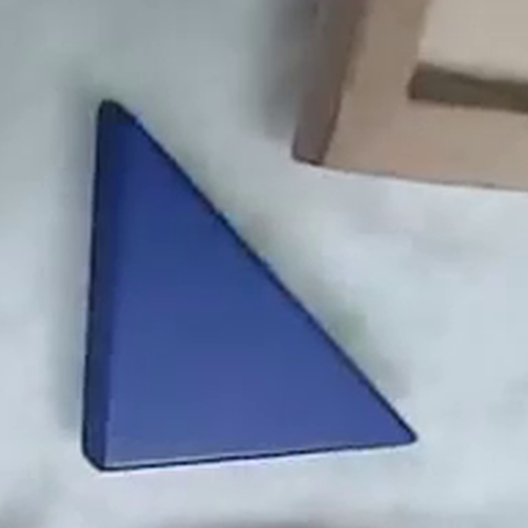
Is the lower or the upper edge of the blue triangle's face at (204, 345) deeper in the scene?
lower

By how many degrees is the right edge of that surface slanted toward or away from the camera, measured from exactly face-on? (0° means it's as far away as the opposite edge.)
away by 33 degrees

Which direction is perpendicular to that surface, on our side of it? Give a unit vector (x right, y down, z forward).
[0.56, 0.24, -0.79]

